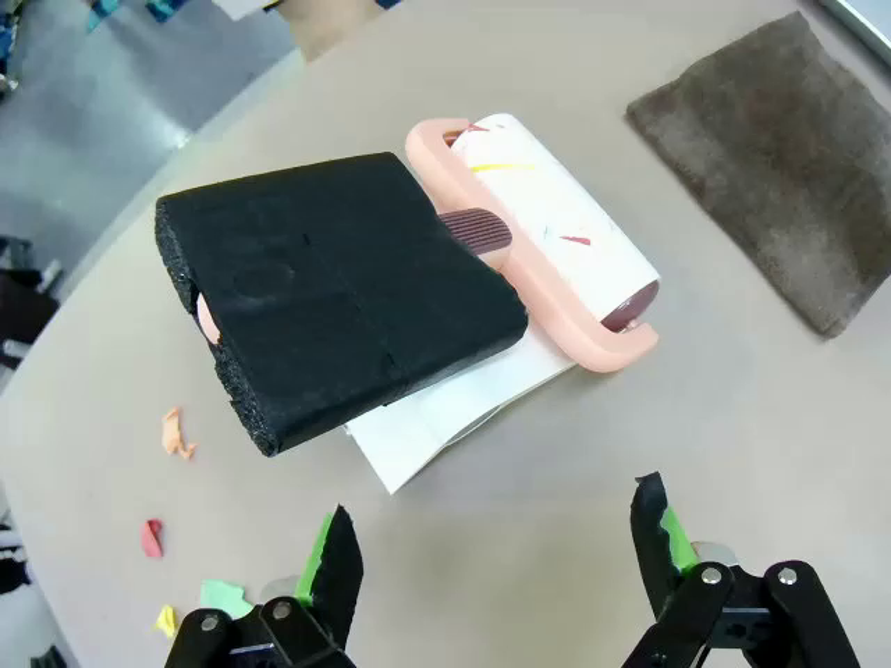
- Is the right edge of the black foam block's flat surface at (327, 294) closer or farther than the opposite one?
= Farther
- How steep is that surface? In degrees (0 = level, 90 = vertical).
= 38°
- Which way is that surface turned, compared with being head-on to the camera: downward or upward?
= Upward
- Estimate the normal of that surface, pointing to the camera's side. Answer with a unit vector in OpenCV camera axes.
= [0.36, -0.50, -0.79]
